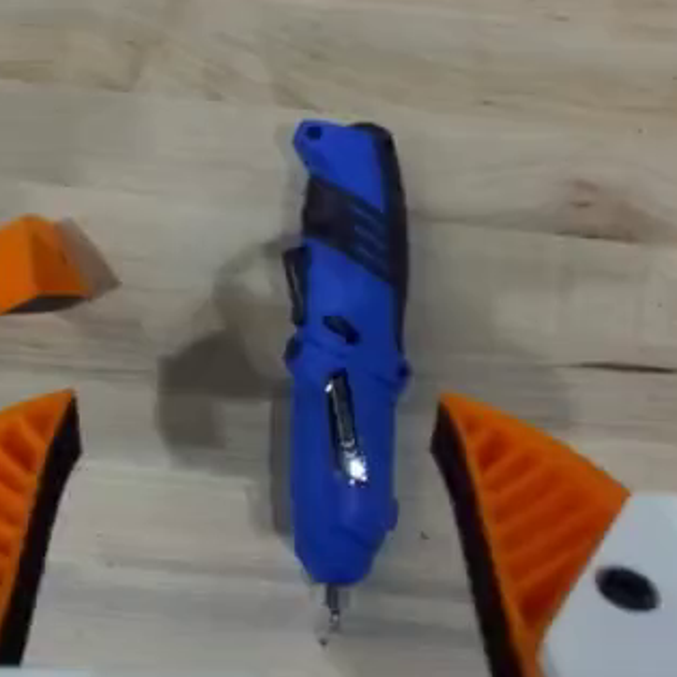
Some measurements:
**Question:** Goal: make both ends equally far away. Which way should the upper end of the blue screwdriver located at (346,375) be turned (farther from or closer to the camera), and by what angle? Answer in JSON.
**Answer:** {"turn": "farther", "degrees": 4}

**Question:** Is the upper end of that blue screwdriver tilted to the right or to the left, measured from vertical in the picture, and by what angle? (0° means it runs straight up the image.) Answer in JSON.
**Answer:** {"direction": "right", "degrees": 2}

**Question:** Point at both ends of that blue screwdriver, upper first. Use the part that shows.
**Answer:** (354,120) and (338,631)

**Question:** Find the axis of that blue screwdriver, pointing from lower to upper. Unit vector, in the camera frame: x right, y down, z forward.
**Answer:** x=0.03, y=-1.00, z=-0.02

